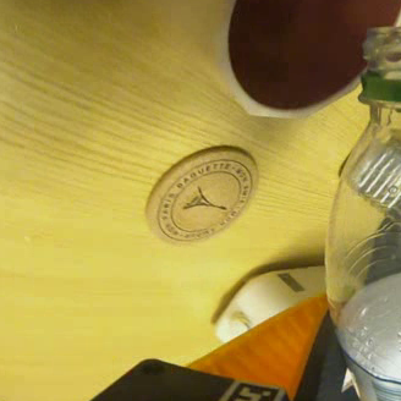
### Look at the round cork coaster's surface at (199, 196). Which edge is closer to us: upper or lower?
upper

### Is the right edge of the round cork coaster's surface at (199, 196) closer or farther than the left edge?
farther

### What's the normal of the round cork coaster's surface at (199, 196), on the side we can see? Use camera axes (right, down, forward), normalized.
x=0.50, y=0.60, z=-0.62

